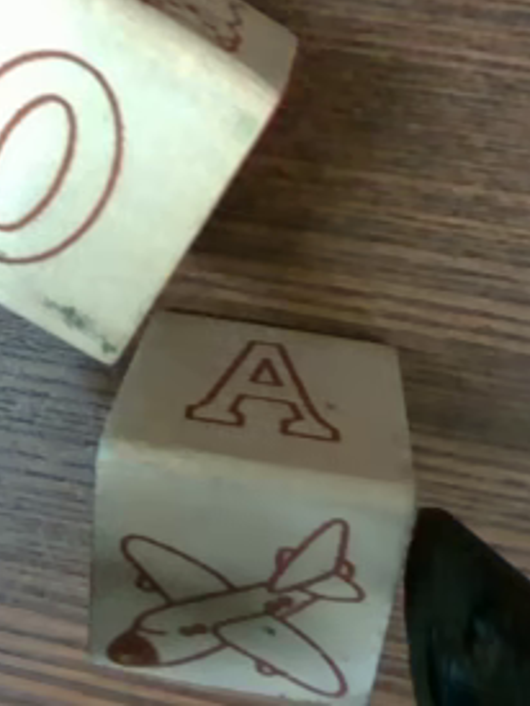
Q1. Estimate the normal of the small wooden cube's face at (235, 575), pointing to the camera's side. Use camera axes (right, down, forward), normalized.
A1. (-0.05, 0.44, -0.90)

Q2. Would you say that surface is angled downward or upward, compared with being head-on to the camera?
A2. Downward.

